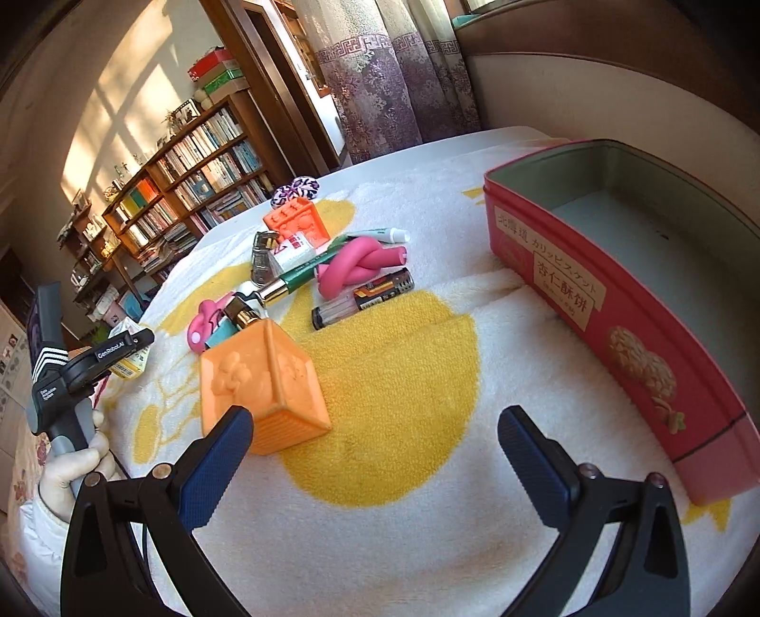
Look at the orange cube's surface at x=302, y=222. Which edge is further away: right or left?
Right.

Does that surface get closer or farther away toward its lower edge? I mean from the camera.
Farther away.

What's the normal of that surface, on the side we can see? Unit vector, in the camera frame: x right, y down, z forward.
(0.53, 0.46, -0.71)

